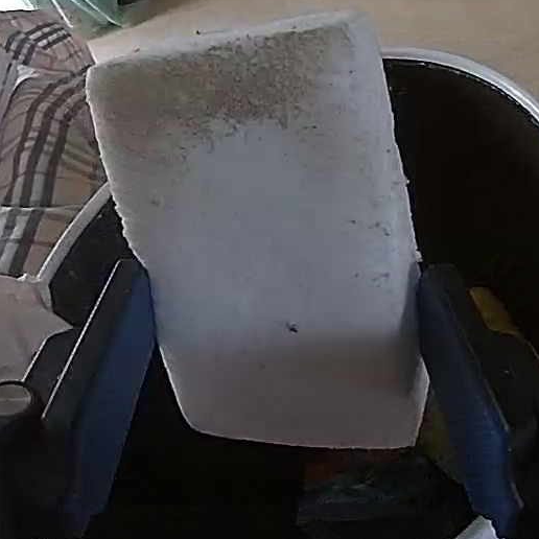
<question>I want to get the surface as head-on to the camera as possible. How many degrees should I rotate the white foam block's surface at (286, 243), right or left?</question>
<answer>Turn it 20° right</answer>
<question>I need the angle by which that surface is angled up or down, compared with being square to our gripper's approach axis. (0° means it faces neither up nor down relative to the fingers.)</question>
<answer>0°</answer>
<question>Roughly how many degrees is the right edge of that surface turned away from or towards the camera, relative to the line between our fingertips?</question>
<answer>18° towards</answer>
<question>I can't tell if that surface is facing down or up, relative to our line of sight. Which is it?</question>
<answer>Down</answer>
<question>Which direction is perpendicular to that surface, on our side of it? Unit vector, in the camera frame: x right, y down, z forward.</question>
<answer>[-0.33, 0.46, -0.82]</answer>
